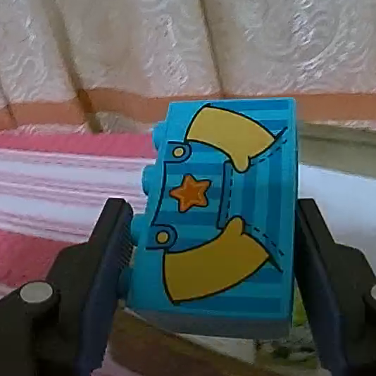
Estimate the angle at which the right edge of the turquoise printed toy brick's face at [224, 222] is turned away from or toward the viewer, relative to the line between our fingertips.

toward the viewer by 8 degrees

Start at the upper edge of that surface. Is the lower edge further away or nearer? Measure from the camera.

nearer

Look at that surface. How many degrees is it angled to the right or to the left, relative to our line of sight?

to the left by 6 degrees

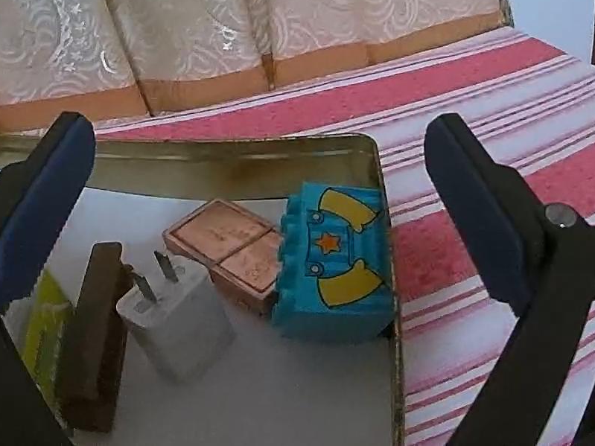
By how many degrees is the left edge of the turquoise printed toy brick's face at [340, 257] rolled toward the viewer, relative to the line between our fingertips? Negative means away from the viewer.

4

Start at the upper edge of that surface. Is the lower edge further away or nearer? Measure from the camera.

nearer

